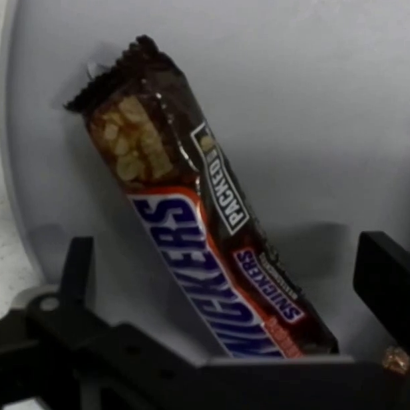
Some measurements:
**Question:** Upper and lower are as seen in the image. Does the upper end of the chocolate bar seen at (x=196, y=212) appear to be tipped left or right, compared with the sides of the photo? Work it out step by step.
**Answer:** Ends: upper (x=106, y=59); lower (x=293, y=375)
Result: left

